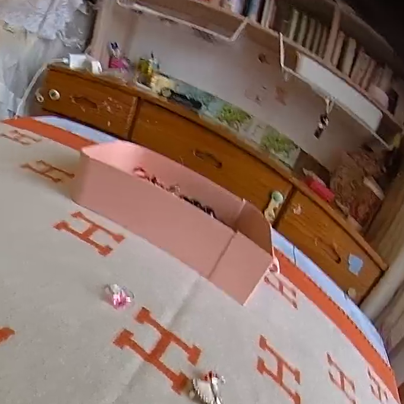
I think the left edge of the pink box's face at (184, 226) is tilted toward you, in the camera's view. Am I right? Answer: Nope.
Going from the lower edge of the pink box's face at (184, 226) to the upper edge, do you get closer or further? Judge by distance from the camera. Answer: Closer.
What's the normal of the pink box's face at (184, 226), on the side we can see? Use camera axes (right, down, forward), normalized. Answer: [-0.16, 0.20, -0.97]
